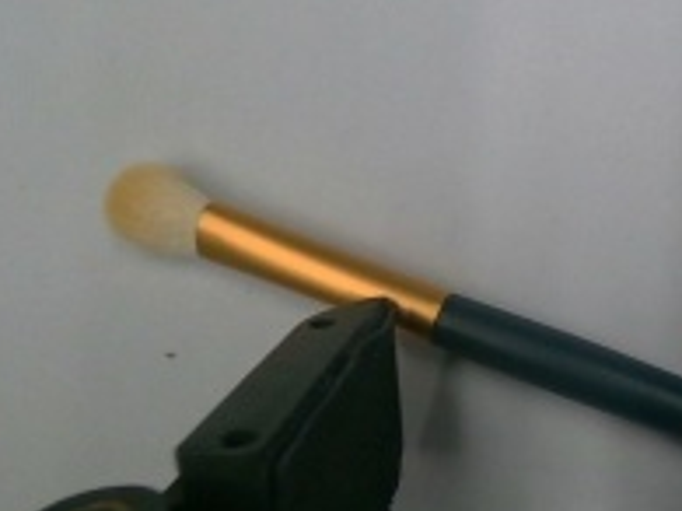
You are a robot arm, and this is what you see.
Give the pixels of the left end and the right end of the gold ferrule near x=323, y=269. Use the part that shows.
x=194, y=229 and x=441, y=305
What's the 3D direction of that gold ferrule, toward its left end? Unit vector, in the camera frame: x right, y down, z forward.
x=-0.90, y=-0.28, z=0.33
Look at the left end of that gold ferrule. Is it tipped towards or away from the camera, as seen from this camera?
Away.
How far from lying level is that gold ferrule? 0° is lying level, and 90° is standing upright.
0 degrees.
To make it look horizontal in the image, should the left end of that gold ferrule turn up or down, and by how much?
Turn it 17 degrees down.
